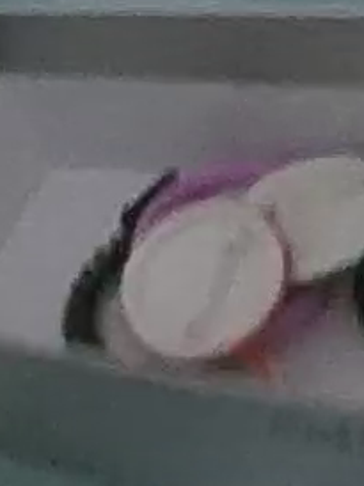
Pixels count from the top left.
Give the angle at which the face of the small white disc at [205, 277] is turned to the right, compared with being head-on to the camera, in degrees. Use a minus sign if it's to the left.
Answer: -25
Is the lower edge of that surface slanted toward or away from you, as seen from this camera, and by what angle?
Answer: 28 degrees toward me
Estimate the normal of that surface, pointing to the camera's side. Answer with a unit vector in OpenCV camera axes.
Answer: x=-0.39, y=-0.47, z=-0.79
